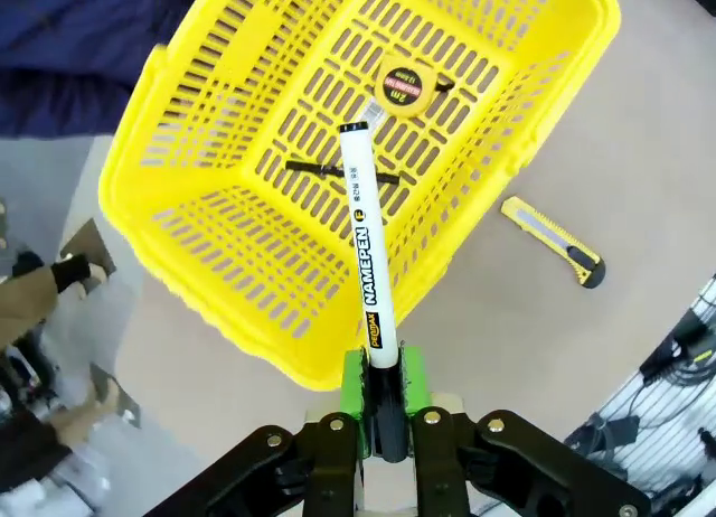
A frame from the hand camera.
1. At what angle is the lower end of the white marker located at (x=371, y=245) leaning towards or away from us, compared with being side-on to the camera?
away by 16°
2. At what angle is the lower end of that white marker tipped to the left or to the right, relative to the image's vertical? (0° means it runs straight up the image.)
right by 8°
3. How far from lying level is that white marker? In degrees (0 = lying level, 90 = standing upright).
3°
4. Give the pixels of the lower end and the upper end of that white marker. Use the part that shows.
(x=386, y=368) and (x=354, y=123)
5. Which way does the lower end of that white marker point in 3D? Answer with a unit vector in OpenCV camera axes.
(0.14, 0.95, 0.28)
